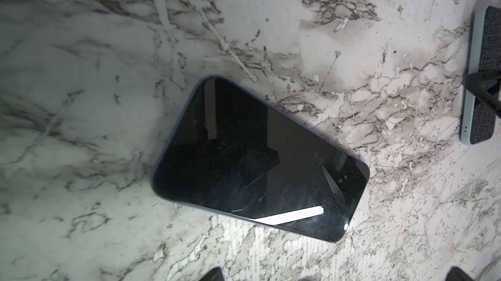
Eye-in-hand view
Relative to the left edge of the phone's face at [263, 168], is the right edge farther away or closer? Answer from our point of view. Farther away
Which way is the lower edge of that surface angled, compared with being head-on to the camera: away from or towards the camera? Away from the camera
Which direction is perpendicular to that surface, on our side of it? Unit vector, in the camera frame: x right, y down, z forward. (0.24, 0.16, -0.96)
